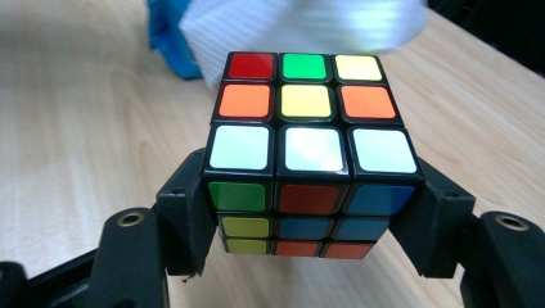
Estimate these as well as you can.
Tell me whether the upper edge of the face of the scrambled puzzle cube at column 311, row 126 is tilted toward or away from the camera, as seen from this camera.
Away from the camera
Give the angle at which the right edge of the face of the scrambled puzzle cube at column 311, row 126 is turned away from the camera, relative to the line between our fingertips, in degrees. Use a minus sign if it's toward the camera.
2
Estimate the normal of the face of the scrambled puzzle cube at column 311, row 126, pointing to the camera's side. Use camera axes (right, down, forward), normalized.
x=0.05, y=-0.54, z=-0.84
